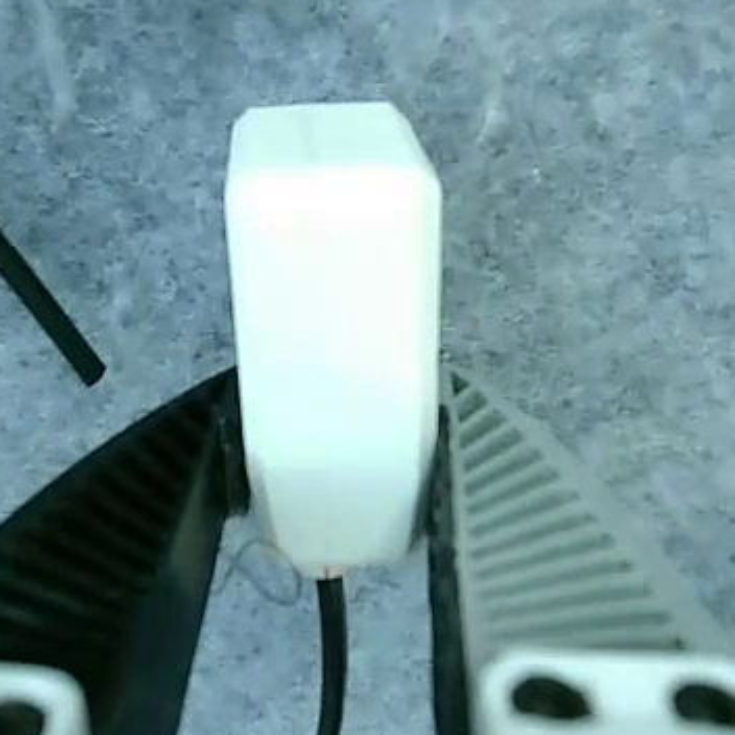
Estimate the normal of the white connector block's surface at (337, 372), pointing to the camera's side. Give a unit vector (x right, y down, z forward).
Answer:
(0.09, 0.54, -0.83)
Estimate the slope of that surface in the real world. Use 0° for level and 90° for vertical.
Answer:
6°
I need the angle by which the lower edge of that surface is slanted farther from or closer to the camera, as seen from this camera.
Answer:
farther by 33°
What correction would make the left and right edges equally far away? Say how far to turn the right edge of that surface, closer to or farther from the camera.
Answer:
turn it closer to the camera by 5°
